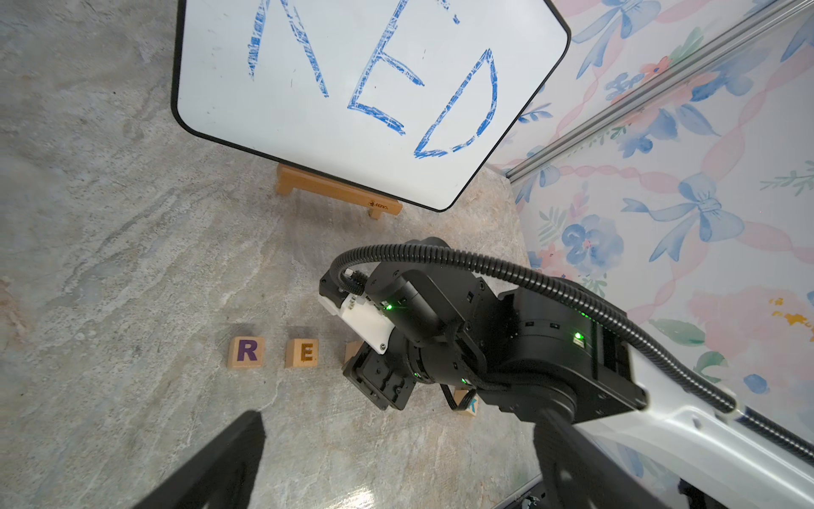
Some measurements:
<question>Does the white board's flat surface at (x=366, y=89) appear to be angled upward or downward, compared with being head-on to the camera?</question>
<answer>Down.</answer>
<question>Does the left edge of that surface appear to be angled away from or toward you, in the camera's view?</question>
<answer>Toward.</answer>
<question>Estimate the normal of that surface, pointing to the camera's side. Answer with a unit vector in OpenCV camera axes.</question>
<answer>[0.35, 0.75, -0.57]</answer>
